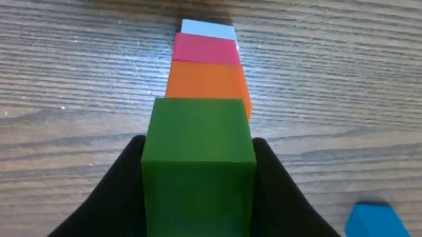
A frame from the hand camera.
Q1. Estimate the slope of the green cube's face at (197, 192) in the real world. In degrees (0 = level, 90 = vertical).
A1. 3 degrees.

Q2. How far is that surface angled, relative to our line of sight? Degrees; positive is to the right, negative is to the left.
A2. 1

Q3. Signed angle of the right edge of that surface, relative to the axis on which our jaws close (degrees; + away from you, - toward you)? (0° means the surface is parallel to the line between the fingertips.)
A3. 1

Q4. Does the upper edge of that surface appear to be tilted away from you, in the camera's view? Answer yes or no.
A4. No.

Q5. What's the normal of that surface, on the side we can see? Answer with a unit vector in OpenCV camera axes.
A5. (0.04, 0.50, -0.86)

